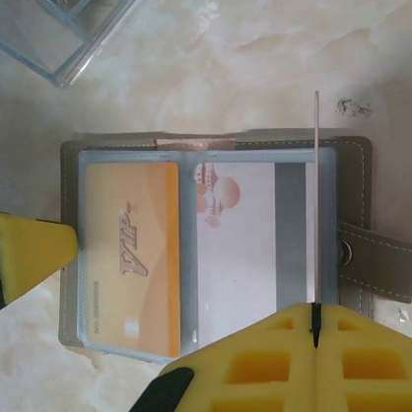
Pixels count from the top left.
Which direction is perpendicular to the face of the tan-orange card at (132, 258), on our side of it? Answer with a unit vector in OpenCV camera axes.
[-0.58, 0.06, -0.81]
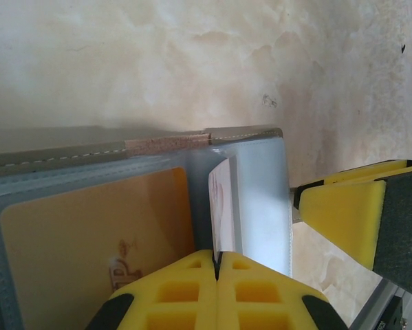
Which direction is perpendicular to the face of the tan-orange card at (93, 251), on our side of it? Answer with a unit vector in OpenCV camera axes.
[0.68, 0.02, -0.73]
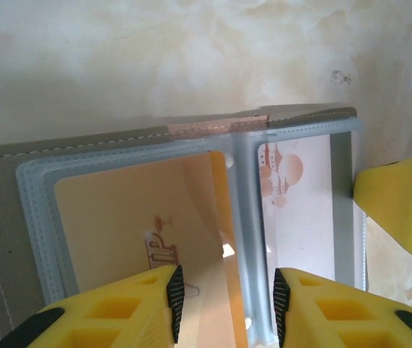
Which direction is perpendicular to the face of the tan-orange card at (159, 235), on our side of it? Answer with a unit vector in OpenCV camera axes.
[0.39, 0.10, -0.91]
